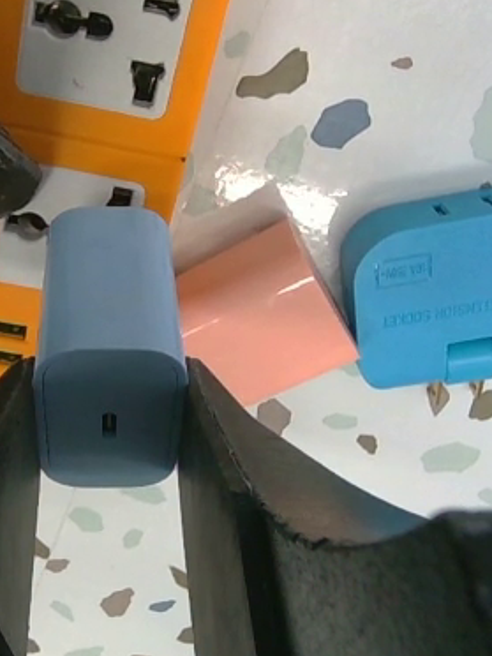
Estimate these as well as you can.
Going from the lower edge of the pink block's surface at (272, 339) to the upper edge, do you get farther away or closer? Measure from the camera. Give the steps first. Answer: Normal (right, down, forward): [0.11, 0.54, -0.83]
Result: Closer.
